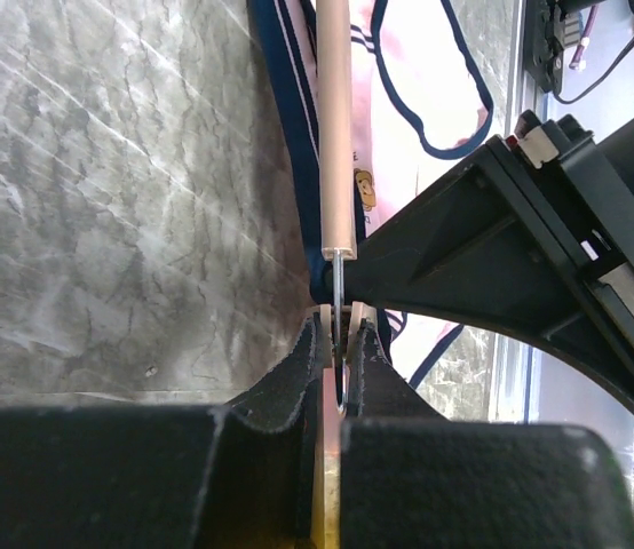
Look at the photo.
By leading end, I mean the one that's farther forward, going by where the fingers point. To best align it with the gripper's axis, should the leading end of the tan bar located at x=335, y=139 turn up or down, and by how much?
turn it down by 42 deg
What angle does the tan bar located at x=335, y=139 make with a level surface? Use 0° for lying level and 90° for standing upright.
0 deg
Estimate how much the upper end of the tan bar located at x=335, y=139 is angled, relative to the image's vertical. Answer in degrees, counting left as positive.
1
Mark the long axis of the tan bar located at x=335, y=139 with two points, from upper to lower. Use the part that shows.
x=332, y=0 and x=339, y=259
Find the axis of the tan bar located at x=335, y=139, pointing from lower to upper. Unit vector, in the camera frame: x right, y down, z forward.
(-0.03, -1.00, -0.03)
